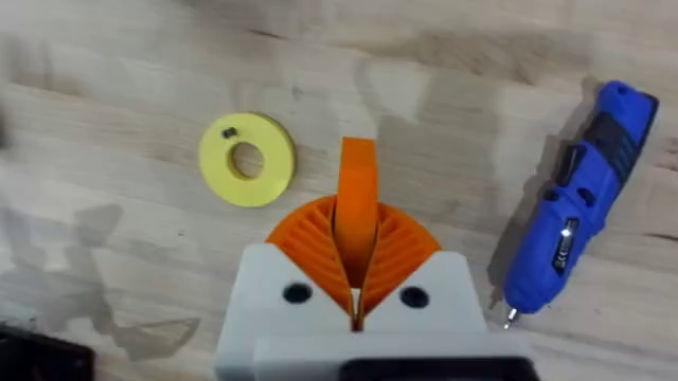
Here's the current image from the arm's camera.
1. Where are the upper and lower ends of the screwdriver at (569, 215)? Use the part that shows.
(641, 87) and (505, 328)
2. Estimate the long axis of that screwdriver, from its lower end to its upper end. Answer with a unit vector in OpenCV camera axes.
(0.37, -0.90, -0.24)
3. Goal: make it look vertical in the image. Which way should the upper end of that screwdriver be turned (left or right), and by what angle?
Turn it left by 29 degrees
